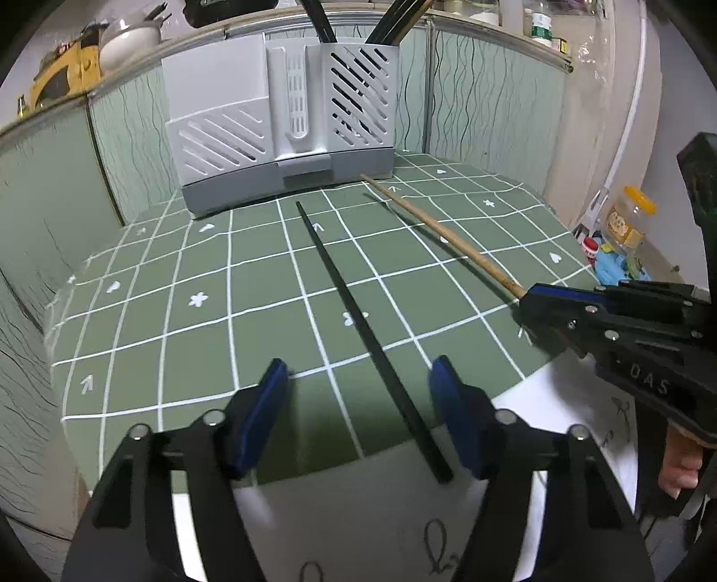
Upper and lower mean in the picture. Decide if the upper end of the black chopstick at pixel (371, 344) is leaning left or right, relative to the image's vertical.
left
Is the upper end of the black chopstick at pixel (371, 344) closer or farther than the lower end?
farther
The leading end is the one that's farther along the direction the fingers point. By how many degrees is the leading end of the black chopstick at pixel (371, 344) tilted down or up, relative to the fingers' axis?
31 degrees up
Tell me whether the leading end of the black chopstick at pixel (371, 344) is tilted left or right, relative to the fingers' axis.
left
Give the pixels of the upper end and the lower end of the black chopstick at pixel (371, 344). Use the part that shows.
(296, 202) and (448, 482)
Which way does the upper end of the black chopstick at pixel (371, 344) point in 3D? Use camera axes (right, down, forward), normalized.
[-0.39, -0.66, 0.64]
